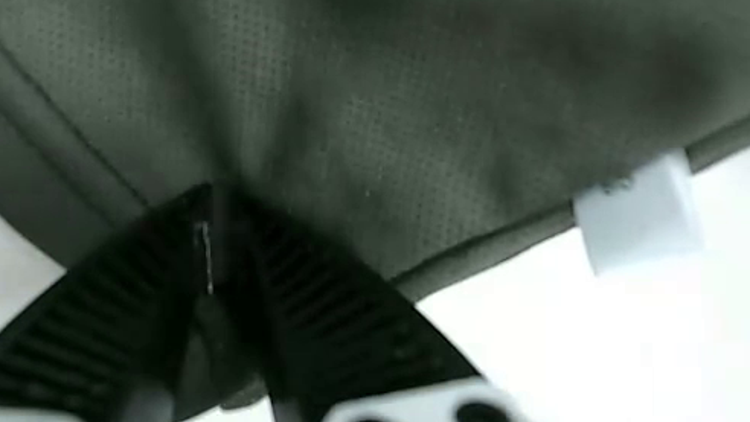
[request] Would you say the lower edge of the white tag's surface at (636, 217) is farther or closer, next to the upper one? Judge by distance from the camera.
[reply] Farther
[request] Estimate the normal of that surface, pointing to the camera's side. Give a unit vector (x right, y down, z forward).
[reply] (-0.09, 0.25, -0.96)
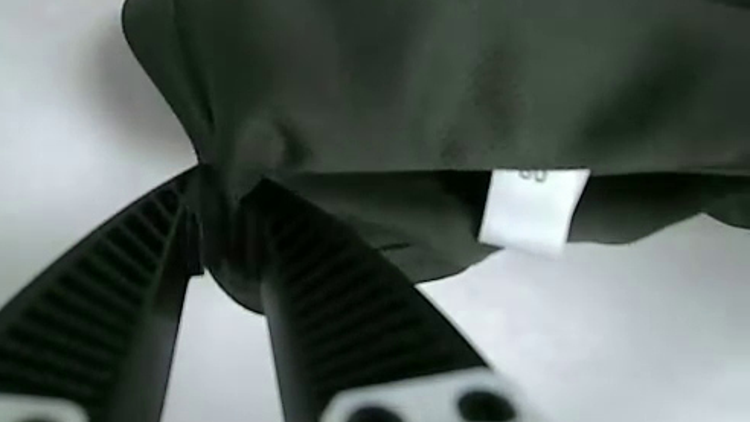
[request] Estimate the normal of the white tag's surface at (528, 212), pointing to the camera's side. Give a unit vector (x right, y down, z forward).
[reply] (0.05, 0.46, -0.88)
